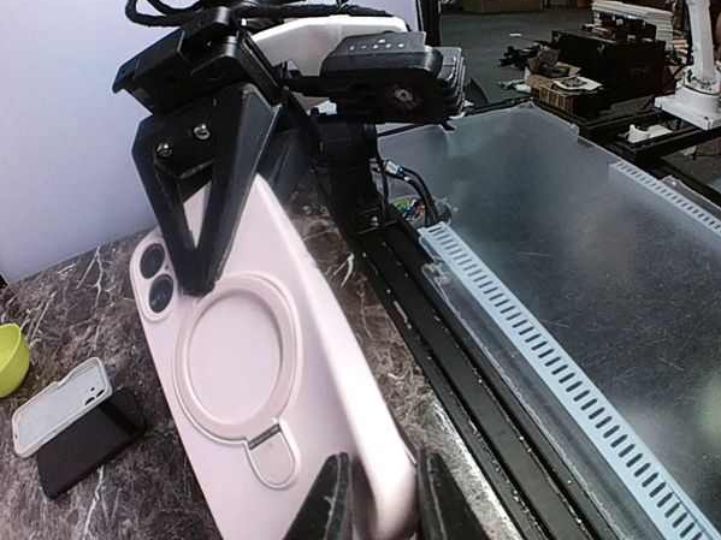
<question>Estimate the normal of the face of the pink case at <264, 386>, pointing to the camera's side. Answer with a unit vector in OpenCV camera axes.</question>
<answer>(-0.42, -0.33, -0.85)</answer>
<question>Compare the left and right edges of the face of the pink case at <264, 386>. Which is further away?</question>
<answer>Left.</answer>
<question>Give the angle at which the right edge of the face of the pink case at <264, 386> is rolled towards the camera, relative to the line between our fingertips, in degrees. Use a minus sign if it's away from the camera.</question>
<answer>22</answer>
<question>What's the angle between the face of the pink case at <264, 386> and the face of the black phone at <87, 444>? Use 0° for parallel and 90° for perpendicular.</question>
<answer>32°.</answer>
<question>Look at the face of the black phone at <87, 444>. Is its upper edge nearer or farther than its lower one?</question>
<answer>Farther.</answer>
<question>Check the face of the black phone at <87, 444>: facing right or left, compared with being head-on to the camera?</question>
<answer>Left.</answer>
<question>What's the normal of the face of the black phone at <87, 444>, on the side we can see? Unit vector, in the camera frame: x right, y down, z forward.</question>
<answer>(-0.15, -0.75, -0.64)</answer>
